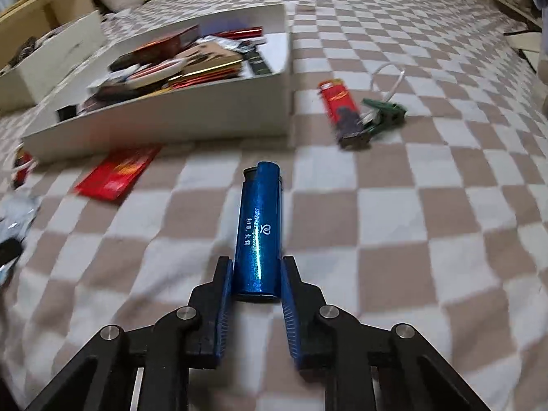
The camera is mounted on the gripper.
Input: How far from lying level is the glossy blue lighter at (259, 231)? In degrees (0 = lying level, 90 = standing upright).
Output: 4°
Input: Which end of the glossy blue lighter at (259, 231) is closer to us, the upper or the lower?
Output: the lower end
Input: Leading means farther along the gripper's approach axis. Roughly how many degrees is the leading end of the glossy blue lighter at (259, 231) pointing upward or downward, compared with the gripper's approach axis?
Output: upward by 40°
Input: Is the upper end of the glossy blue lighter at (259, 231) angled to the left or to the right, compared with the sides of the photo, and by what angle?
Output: to the right by 3°
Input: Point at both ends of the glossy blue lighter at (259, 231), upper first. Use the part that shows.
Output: (263, 161) and (255, 301)
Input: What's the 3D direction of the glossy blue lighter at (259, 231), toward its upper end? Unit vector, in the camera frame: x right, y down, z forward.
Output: [0.02, -0.83, 0.56]
